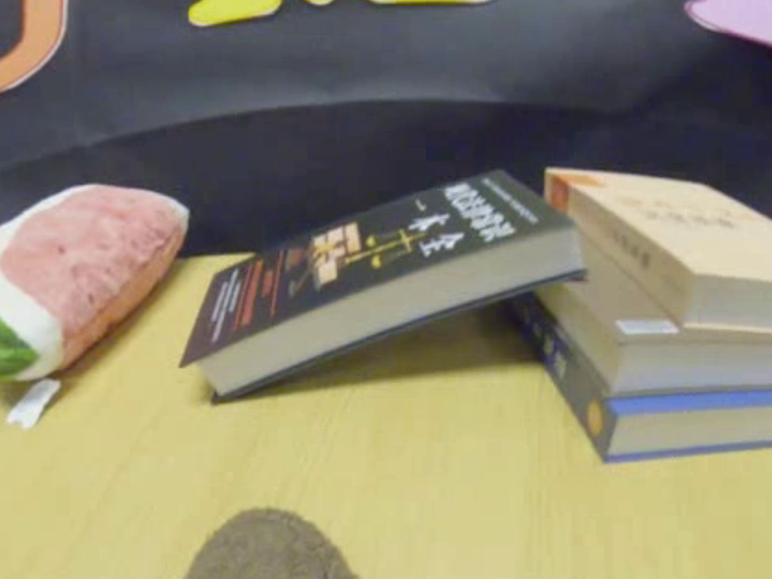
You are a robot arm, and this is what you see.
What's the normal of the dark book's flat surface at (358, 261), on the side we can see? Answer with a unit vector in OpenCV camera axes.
[-0.41, -0.80, -0.45]

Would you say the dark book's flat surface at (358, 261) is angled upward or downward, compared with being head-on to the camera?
up

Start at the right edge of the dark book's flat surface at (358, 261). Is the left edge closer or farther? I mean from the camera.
farther

